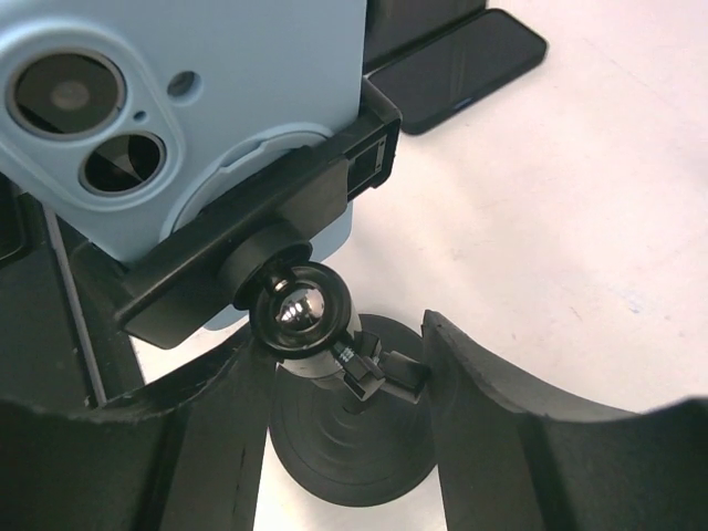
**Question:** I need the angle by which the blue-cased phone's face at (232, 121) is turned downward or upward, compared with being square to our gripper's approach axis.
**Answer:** 11 degrees down.

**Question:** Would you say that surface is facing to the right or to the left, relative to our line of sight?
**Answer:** Right.

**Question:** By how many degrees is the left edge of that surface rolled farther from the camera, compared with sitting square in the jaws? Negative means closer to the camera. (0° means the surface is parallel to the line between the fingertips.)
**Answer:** -41

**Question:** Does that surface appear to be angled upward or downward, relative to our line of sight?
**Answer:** Down.

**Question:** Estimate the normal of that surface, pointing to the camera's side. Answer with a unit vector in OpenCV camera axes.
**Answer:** (0.66, 0.65, -0.37)

